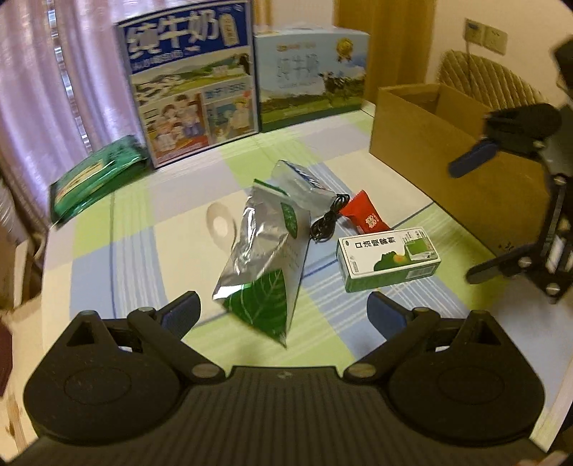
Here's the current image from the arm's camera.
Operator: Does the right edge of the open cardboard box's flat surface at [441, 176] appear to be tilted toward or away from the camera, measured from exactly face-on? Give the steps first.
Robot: Normal (right, down, forward): [-0.86, 0.42, -0.30]
Result: toward
